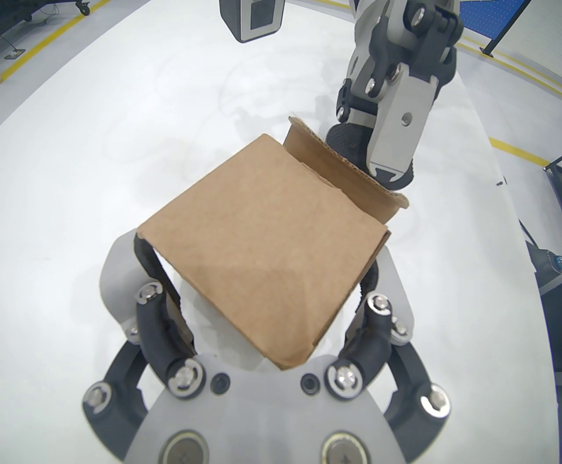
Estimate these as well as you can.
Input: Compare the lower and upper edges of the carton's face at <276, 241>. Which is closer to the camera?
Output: The lower edge.
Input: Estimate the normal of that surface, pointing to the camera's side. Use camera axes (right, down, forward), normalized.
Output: [0.24, -0.40, -0.88]
